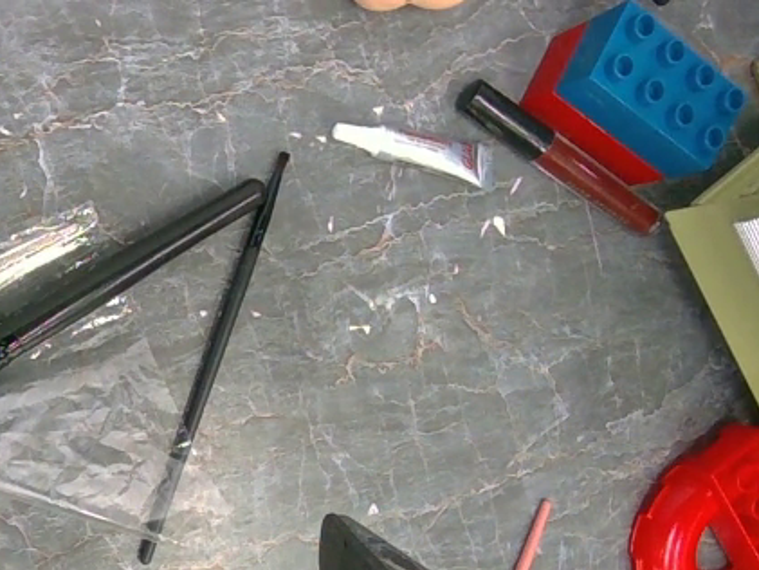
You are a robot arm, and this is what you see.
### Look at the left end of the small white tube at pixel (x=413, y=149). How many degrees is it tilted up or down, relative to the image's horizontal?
up by 12°

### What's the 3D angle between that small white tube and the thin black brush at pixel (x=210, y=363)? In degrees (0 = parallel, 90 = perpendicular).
78°

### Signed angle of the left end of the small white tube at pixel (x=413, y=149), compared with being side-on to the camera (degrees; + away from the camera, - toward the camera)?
-28

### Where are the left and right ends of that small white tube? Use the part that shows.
(x=331, y=131) and (x=498, y=167)

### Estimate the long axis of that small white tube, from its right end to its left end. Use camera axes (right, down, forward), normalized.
[-0.87, -0.17, -0.47]

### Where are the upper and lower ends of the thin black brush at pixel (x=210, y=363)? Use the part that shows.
(x=285, y=152) and (x=140, y=563)

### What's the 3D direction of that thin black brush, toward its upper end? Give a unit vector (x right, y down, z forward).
[0.31, -0.93, 0.19]

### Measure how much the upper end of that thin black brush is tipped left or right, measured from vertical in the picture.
right by 19°

